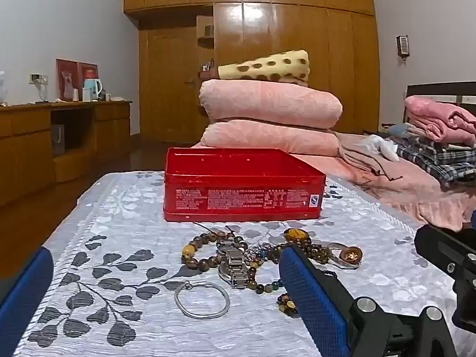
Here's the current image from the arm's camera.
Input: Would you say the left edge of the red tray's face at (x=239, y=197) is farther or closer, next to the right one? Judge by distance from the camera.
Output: closer
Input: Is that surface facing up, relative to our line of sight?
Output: no
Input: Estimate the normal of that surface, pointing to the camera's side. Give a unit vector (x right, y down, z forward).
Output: x=0.21, y=0.25, z=-0.94
